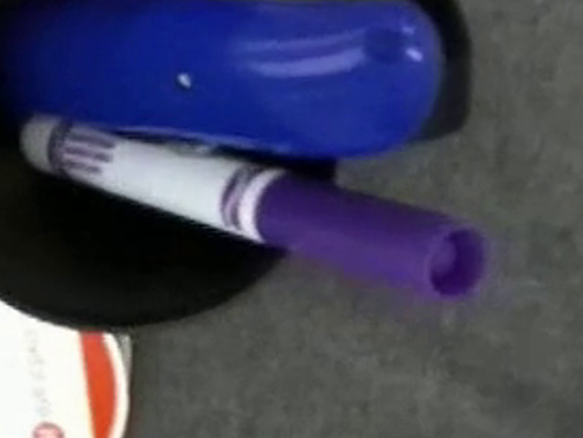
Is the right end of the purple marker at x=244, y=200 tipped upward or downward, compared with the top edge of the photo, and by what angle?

down by 16 degrees

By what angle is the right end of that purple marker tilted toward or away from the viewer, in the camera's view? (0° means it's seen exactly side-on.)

toward by 50 degrees

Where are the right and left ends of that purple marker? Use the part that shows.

x=485, y=271 and x=21, y=135

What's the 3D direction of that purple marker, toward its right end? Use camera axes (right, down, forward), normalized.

[0.64, 0.21, -0.74]

